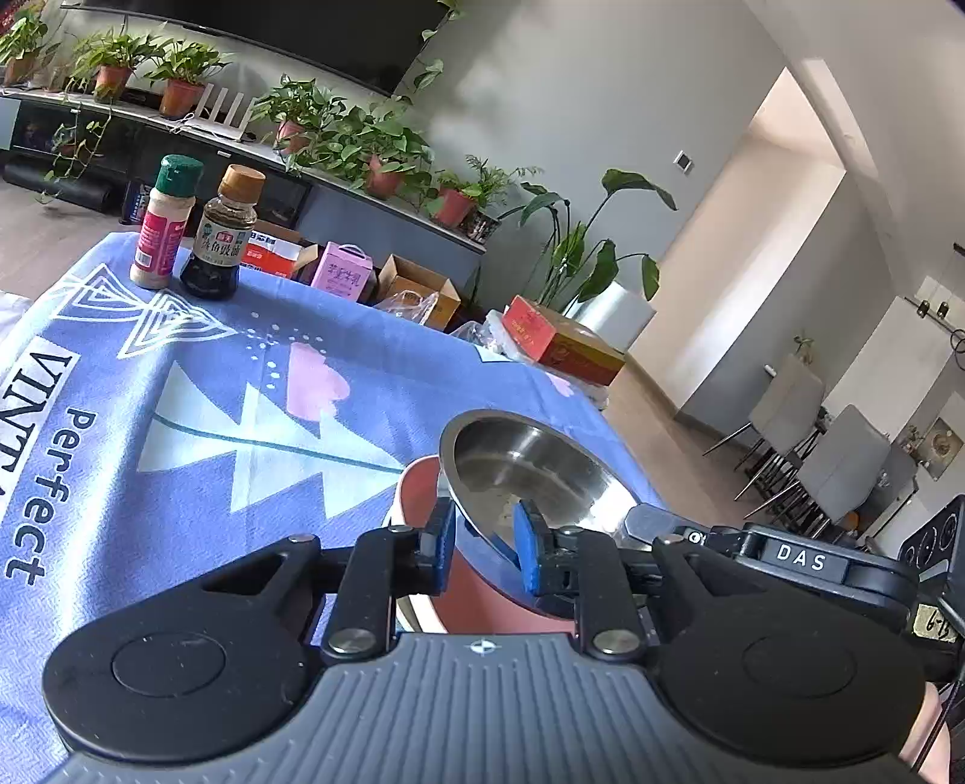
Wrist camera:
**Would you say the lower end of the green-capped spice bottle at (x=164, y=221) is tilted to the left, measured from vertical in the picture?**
yes

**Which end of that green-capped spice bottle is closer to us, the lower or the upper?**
upper

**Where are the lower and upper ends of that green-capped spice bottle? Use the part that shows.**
(x=149, y=289) and (x=183, y=155)

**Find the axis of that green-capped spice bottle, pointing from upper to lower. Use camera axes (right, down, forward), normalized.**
(-0.48, 0.77, 0.42)

